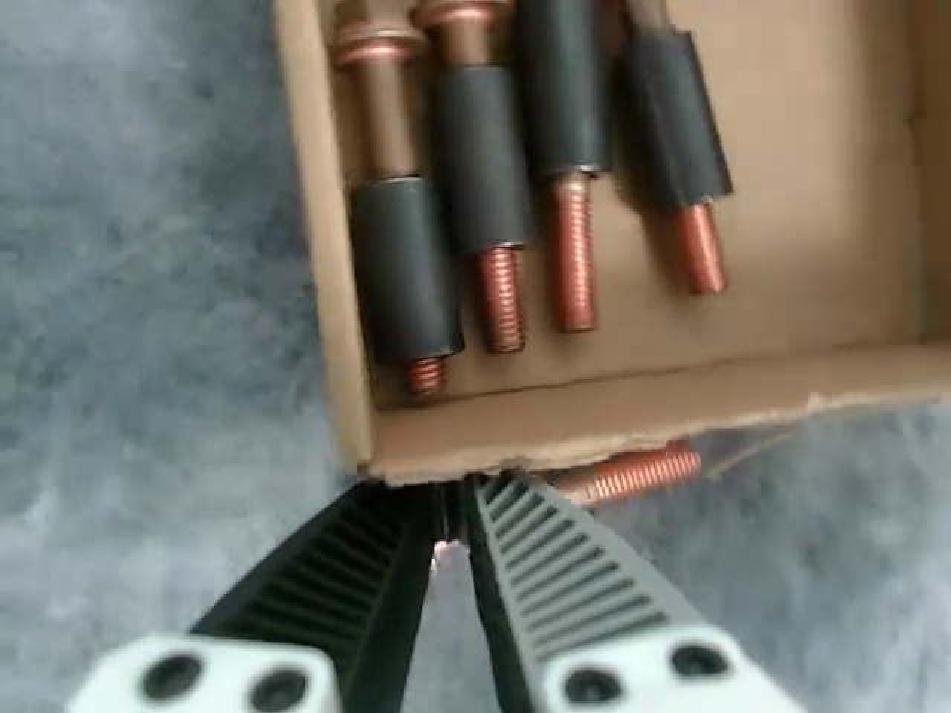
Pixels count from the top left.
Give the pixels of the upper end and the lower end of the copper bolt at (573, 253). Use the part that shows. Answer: (572, 172) and (575, 331)
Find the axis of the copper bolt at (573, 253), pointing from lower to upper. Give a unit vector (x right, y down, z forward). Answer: [-0.04, -0.99, -0.13]
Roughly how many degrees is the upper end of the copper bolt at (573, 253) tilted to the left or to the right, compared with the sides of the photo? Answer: left by 1 degree
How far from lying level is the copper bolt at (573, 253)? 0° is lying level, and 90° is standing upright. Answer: 7 degrees
